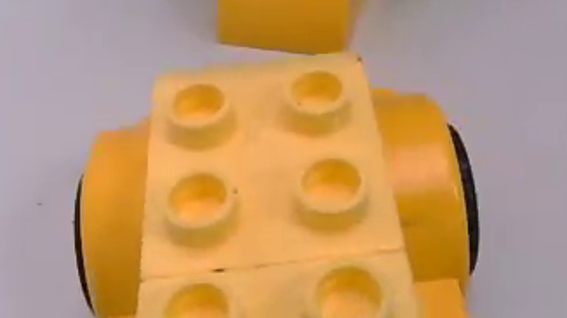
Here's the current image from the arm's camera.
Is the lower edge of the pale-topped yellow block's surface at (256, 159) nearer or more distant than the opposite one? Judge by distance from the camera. nearer
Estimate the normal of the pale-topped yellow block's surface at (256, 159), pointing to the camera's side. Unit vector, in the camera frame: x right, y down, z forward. (-0.07, -0.65, -0.76)
